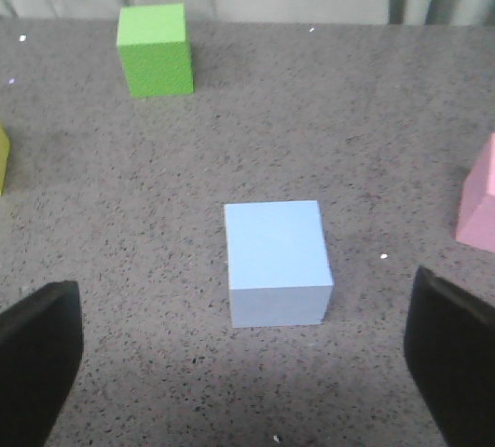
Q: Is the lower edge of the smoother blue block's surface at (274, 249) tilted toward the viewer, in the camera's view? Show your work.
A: Normal (right, down, forward): [-0.01, -0.56, -0.83]
Result: yes
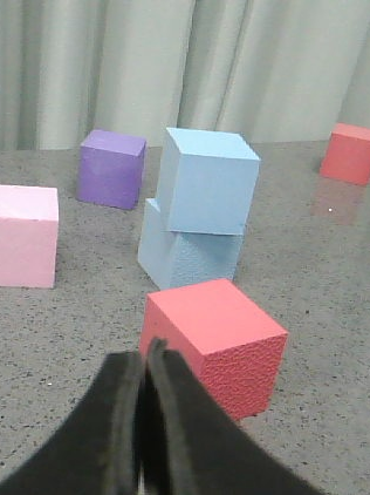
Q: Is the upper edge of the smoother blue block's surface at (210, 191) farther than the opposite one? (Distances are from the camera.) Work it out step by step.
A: Normal (right, down, forward): [0.20, 0.49, -0.85]
Result: no
